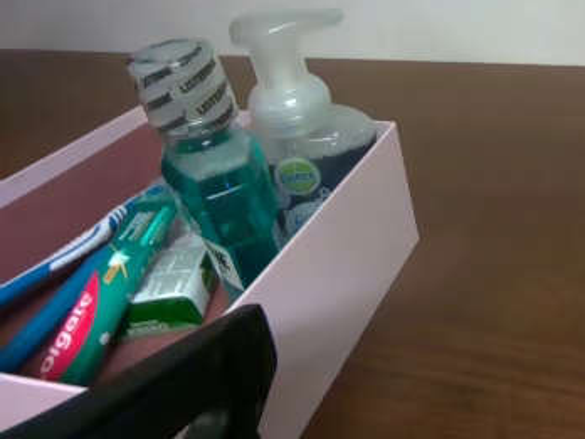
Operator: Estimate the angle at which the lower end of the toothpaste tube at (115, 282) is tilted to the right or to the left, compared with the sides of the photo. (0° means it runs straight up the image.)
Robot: 30 degrees left
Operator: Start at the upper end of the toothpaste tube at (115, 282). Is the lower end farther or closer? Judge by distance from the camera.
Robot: closer
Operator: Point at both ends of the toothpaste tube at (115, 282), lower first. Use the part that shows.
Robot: (57, 381) and (163, 197)
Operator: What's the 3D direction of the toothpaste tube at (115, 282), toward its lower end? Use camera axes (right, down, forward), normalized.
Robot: (-0.28, 0.85, -0.44)
